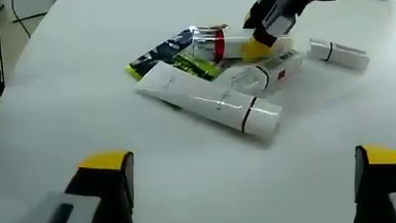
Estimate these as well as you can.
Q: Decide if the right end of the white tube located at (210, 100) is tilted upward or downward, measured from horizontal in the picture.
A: Down.
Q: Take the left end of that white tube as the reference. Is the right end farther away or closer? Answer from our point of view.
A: Closer.
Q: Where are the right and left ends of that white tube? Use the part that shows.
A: (278, 125) and (143, 70)
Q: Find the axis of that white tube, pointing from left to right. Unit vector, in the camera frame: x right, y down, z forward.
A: [0.83, 0.37, -0.42]
